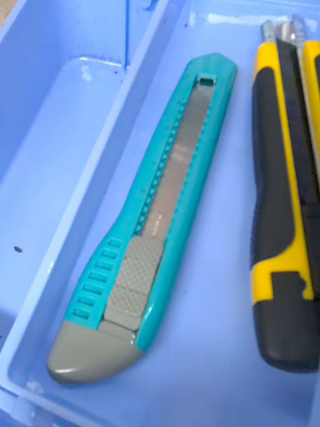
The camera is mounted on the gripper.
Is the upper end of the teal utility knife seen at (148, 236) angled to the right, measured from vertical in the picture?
yes
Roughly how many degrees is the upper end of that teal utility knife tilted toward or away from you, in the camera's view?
36° away
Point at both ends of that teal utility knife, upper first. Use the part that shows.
(221, 55) and (83, 395)
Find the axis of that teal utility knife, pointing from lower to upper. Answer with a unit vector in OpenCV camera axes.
x=0.32, y=-0.78, z=0.55
